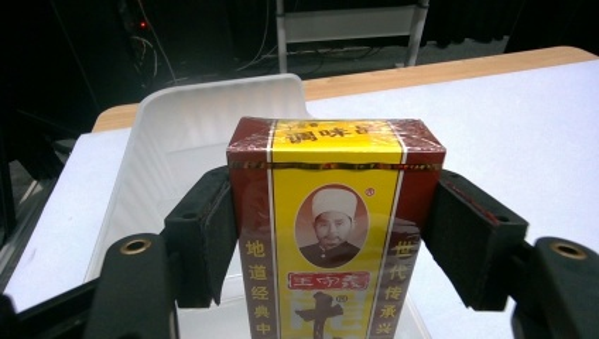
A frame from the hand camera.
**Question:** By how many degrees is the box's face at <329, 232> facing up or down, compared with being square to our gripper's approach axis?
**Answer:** 7° down

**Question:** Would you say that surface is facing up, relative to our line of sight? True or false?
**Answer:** false

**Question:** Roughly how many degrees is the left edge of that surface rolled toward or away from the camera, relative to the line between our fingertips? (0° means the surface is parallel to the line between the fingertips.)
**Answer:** 0°

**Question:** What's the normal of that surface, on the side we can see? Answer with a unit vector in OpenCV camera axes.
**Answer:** (0.00, 0.42, -0.91)

